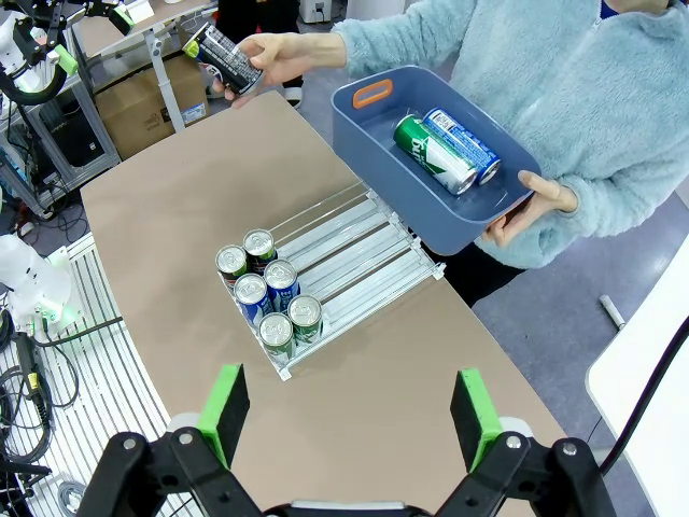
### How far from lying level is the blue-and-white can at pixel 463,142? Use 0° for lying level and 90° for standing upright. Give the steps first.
Ends: left 428,113; right 497,172
Axis, right to left (right, down, forward): x=-0.66, y=-0.71, z=0.25
Up: x=0.07, y=-0.45, z=-0.89
Result: 3°

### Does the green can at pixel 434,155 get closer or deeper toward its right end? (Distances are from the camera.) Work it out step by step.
Ends: right 469,186; left 397,124
Axis, left to right (right, down, forward): x=0.66, y=0.70, z=-0.27
Result: Closer

